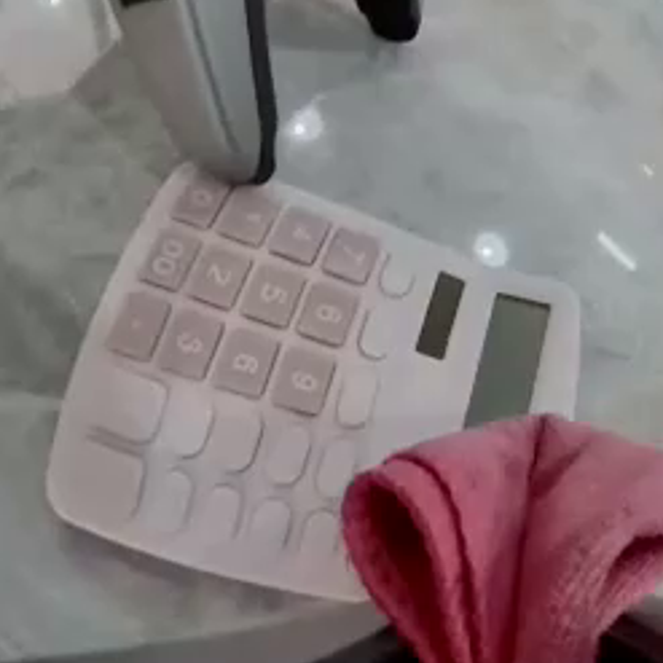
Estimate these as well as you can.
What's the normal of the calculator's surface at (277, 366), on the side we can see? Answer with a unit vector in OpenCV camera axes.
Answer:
(0.03, -0.27, -0.96)
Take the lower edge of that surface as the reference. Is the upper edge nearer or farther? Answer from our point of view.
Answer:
farther
